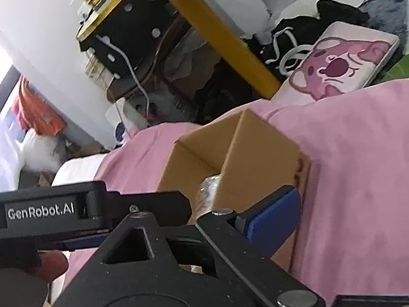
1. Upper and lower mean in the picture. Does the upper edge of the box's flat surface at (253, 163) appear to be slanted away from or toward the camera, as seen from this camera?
Away from the camera.
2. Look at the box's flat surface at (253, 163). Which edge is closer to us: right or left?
The left edge.
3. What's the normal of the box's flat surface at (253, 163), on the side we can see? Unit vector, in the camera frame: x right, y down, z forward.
[0.46, -0.24, -0.85]
